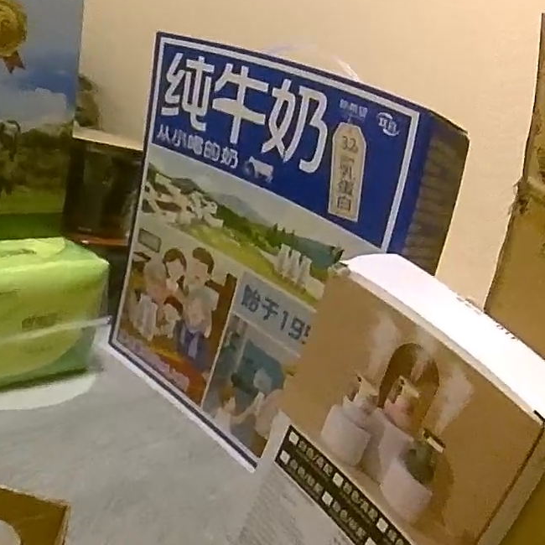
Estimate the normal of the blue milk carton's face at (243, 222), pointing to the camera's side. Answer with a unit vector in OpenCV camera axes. [-0.56, 0.04, -0.83]
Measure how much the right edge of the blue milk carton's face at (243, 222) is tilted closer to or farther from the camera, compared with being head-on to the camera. 36 degrees closer
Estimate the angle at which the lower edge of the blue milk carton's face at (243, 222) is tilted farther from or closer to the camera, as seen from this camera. 0 degrees
